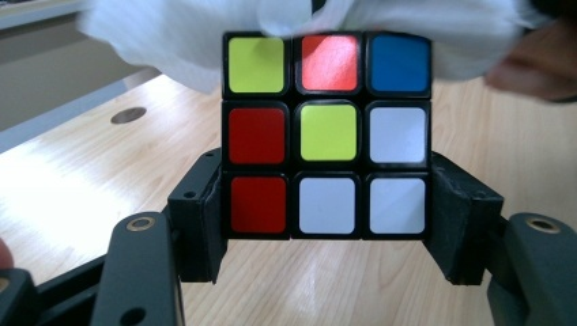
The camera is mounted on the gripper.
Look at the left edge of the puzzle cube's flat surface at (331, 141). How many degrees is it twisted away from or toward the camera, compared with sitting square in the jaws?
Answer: 2 deg away.
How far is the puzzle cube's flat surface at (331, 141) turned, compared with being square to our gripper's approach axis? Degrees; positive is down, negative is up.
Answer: -14
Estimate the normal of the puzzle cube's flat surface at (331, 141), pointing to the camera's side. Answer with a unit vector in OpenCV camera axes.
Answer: [-0.03, 0.07, -1.00]
